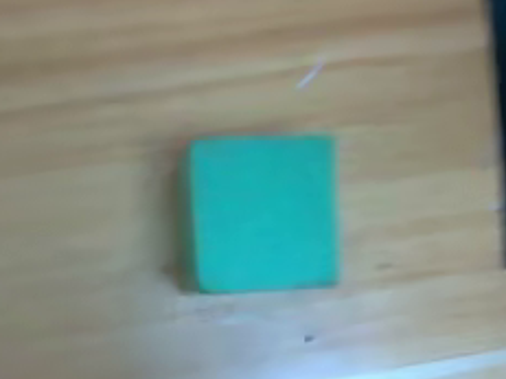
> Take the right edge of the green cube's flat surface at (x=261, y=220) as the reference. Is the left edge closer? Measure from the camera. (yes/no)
yes
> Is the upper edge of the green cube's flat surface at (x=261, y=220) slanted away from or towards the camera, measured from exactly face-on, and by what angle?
6 degrees away
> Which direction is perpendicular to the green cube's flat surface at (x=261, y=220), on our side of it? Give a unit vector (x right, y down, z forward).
(0.17, -0.13, -0.98)
